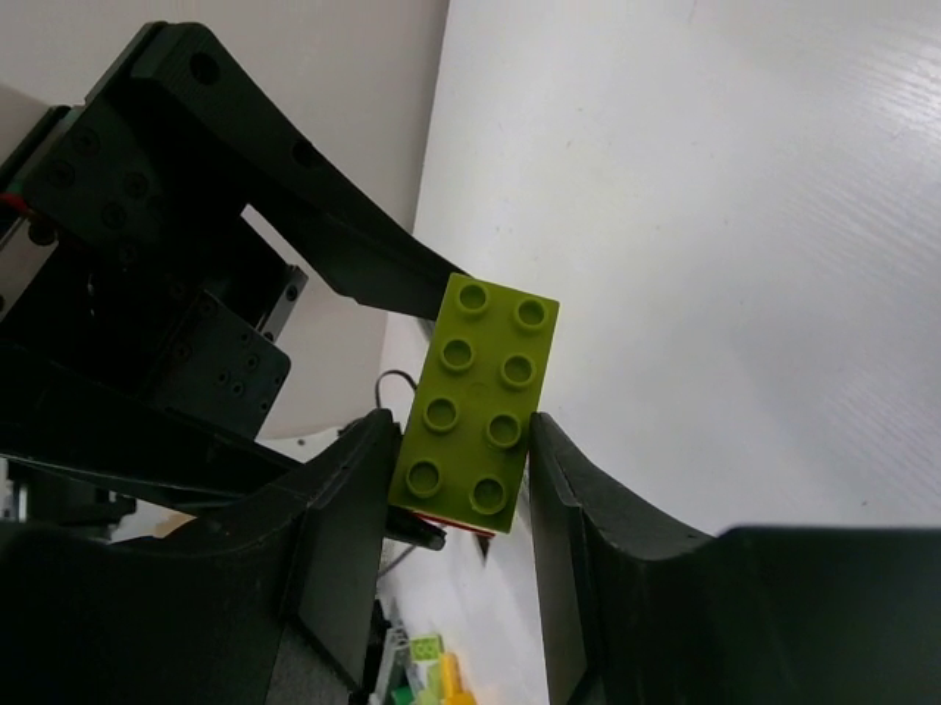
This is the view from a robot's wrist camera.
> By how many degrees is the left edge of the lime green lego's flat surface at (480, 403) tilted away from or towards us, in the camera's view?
0 degrees
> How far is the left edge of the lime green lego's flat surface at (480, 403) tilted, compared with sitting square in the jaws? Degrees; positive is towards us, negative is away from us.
1
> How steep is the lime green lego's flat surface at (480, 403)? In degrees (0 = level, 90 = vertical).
69 degrees
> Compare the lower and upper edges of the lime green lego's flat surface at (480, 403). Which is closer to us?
lower
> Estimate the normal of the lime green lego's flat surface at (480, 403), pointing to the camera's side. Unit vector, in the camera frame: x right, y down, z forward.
(-0.01, -0.34, -0.94)
